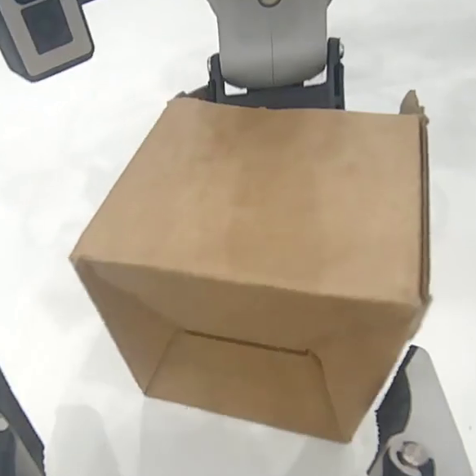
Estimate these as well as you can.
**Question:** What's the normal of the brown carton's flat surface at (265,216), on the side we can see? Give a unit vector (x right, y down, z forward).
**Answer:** [-0.09, -0.72, -0.69]

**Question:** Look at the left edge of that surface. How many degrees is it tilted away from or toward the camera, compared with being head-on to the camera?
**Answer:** away by 3 deg

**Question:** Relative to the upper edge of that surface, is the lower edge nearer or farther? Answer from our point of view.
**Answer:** nearer

